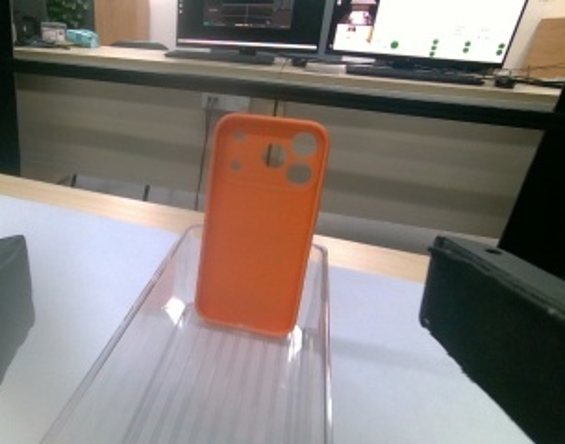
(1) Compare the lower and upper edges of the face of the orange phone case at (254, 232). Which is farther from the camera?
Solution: lower
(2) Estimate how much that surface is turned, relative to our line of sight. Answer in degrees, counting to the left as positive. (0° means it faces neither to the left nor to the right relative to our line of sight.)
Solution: 5
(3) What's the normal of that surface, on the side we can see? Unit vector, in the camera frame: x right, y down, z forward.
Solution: x=-0.03, y=0.20, z=-0.98
